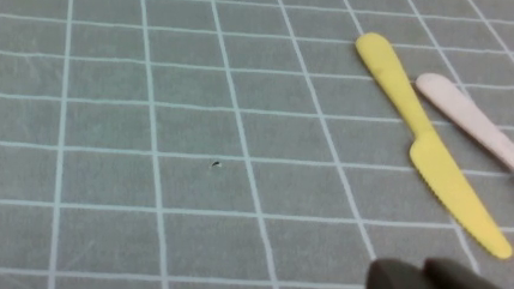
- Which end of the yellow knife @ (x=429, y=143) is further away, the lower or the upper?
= Upper.
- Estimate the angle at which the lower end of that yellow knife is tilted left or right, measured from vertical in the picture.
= Right by 29°.
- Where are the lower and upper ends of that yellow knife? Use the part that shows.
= (x=494, y=263) and (x=367, y=33)
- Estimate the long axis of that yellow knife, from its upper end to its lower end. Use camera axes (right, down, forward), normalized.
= x=0.26, y=0.76, z=-0.59
